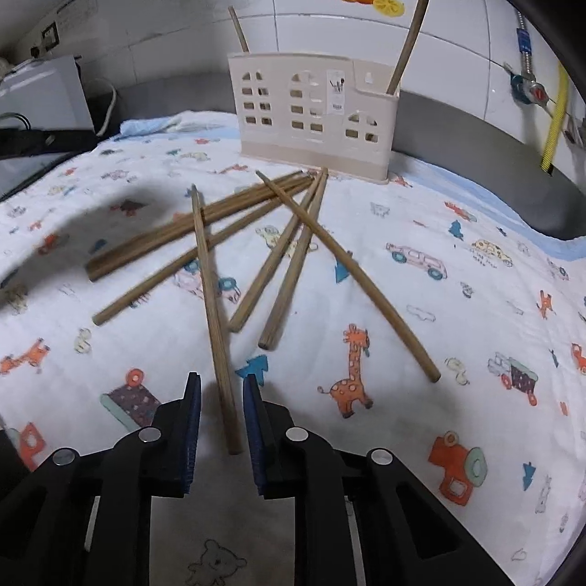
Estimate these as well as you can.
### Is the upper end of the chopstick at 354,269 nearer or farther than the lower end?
Farther

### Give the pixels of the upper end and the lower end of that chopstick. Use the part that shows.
255,172 and 437,380

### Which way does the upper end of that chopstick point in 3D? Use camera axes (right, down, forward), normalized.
(-0.48, -0.69, 0.54)

